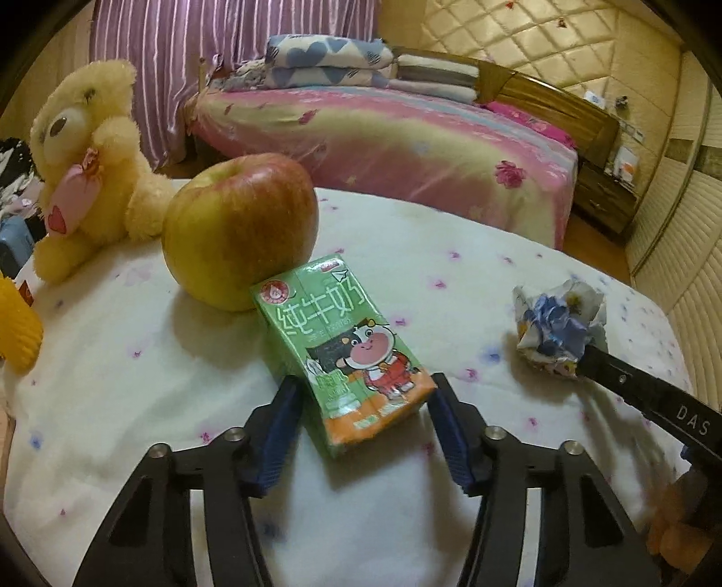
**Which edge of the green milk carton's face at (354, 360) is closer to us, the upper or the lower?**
Lower

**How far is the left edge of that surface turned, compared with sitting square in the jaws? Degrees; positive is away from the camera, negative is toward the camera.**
-8

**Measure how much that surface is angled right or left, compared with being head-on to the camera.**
7 degrees right

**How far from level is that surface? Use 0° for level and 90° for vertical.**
5 degrees

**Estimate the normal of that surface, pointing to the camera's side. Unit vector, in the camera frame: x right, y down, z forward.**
(0.14, -0.62, -0.77)

